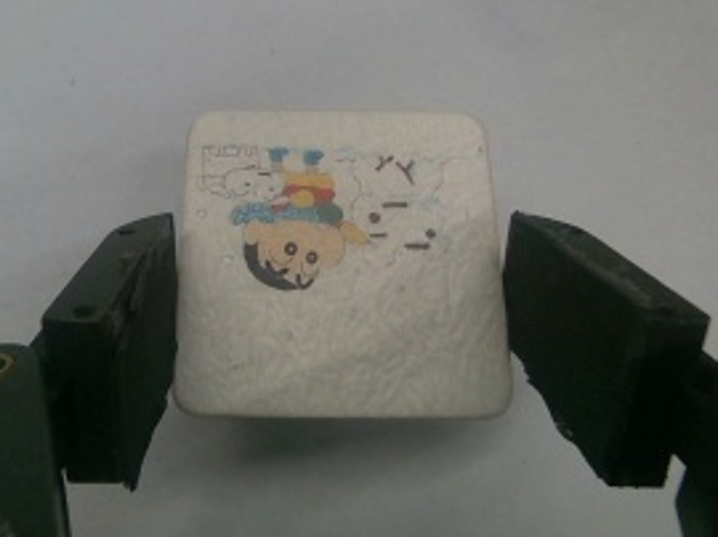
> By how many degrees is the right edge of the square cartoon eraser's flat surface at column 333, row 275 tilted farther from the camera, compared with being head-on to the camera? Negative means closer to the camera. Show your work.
Normal (right, down, forward): (0.12, -0.27, -0.96)
Result: 5
